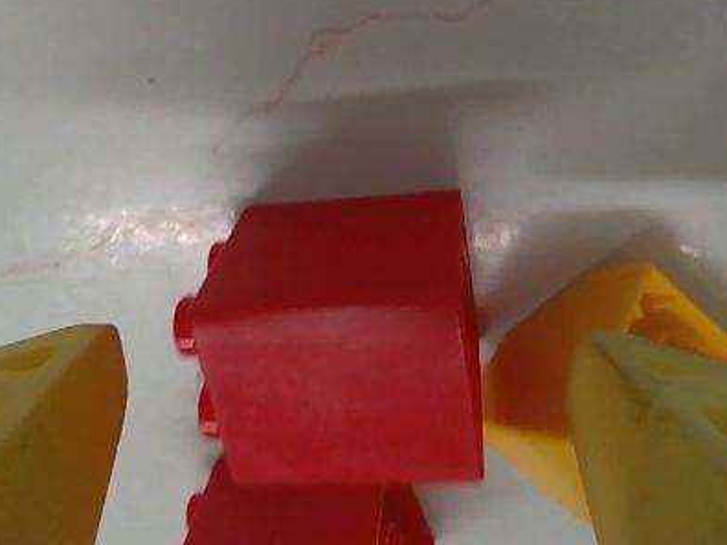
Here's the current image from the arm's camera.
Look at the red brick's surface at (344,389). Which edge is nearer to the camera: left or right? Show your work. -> Normal (right, down, forward): [-0.12, 0.54, -0.83]
Result: the right edge
